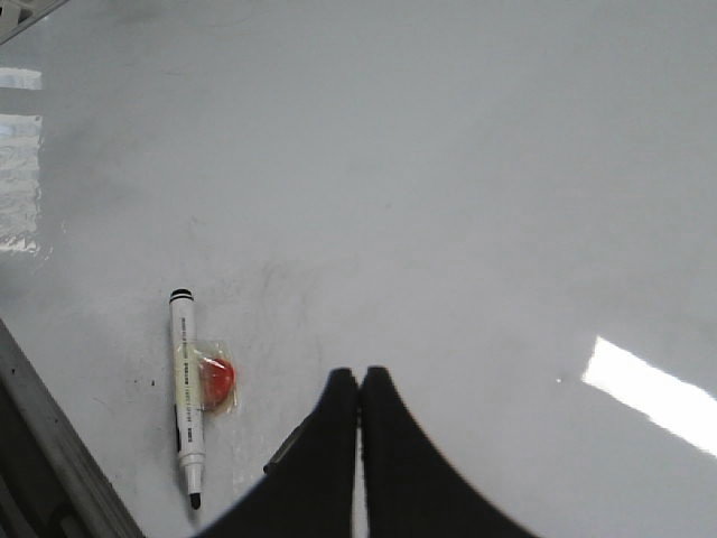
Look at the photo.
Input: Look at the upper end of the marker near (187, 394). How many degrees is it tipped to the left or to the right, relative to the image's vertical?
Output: 5 degrees to the left.
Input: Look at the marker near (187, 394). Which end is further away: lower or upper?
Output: The upper end.
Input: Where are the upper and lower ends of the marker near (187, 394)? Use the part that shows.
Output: (177, 289) and (196, 508)
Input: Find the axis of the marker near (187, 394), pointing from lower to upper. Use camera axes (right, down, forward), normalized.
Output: x=-0.28, y=-0.74, z=0.62
